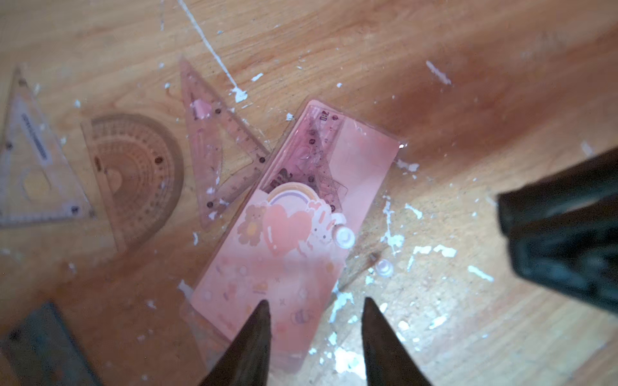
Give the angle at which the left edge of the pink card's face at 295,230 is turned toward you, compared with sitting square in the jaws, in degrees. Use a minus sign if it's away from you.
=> 4
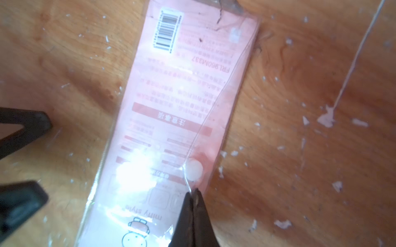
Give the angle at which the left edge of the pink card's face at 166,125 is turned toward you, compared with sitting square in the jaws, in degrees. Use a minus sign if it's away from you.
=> -5
